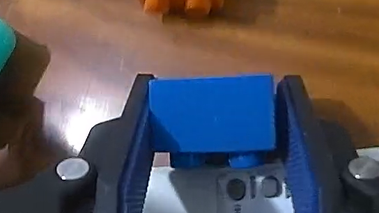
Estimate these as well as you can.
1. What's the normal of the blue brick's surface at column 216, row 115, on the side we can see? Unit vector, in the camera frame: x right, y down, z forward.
[-0.23, 0.01, -0.97]
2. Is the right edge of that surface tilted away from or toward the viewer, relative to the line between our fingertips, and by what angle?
Toward by 10 degrees
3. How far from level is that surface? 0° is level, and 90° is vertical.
16 degrees
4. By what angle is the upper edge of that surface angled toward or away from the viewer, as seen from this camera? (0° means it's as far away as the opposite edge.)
Toward by 2 degrees
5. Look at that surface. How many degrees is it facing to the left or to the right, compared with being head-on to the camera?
Left by 10 degrees
